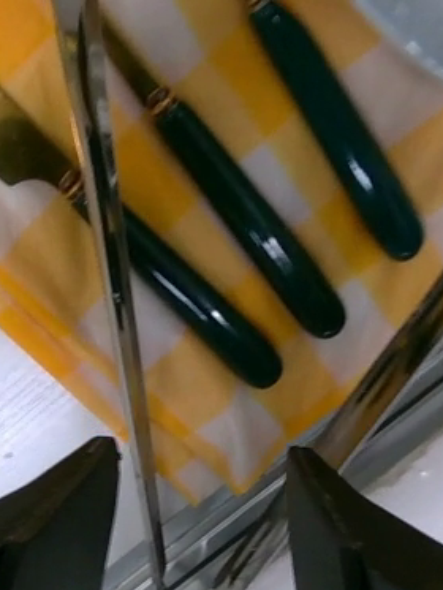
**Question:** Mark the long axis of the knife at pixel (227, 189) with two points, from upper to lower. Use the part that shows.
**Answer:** (102, 25) and (336, 333)

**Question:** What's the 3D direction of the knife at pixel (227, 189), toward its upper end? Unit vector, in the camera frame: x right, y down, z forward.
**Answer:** (-0.60, -0.70, -0.38)

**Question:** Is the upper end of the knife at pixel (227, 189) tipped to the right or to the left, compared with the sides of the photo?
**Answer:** Left

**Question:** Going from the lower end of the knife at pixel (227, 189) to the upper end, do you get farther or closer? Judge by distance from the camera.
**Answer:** Closer

